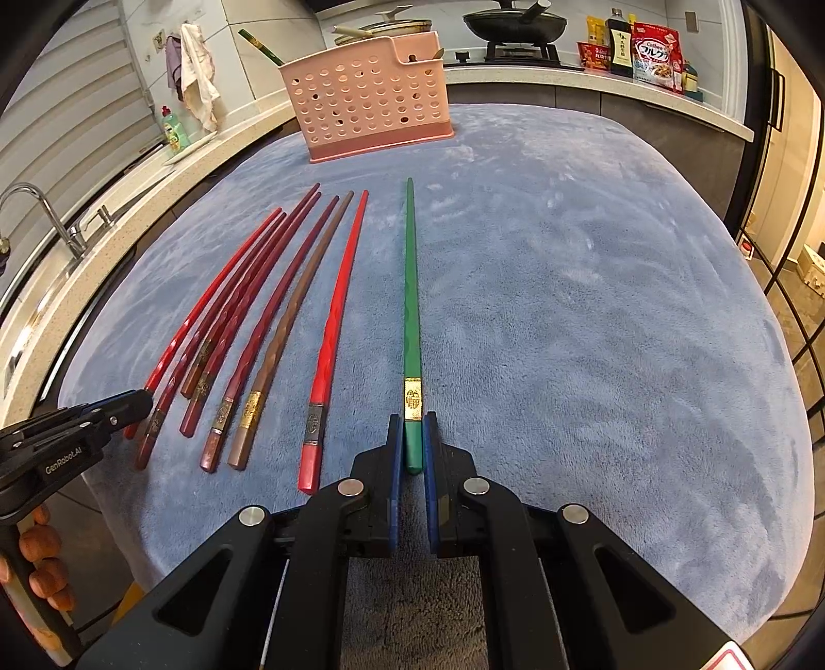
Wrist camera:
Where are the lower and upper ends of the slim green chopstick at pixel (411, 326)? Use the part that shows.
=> (414, 474) and (409, 178)
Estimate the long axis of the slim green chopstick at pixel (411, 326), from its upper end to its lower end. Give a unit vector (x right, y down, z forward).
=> (0.01, 0.78, -0.63)
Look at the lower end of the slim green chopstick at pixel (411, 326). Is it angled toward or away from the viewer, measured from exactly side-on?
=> Toward
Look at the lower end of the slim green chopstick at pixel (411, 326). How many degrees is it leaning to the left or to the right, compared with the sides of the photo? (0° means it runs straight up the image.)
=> Right by 1°
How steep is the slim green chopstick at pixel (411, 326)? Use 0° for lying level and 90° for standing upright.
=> 1°
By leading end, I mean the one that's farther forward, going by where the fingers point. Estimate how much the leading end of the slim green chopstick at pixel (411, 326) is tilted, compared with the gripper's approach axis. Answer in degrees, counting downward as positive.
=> -39
